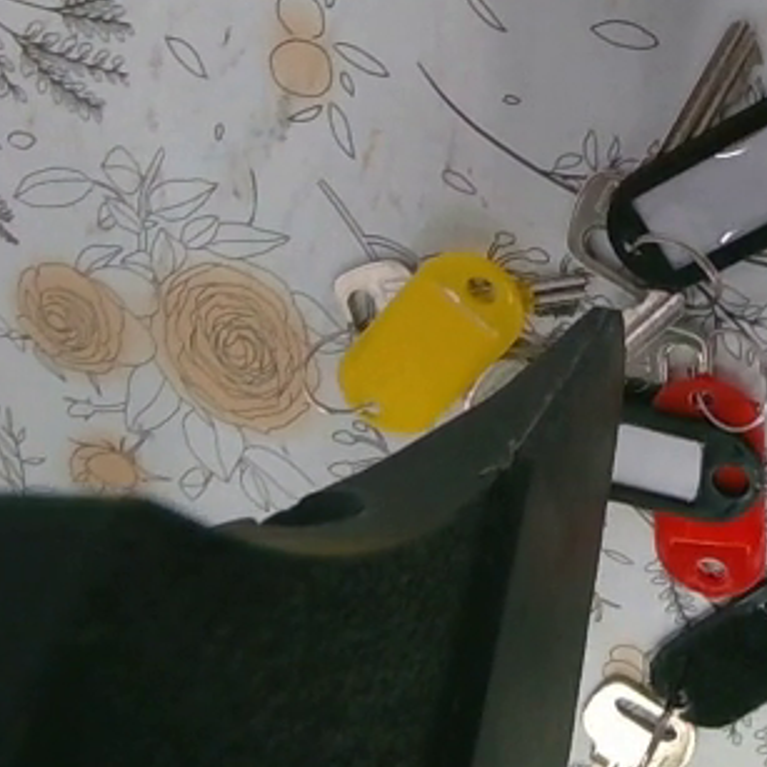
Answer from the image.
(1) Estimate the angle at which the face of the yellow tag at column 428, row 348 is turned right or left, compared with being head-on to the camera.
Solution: left by 29 degrees
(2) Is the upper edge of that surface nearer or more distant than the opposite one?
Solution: nearer
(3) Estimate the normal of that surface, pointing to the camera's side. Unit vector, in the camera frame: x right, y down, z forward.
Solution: x=-0.46, y=0.48, z=-0.74
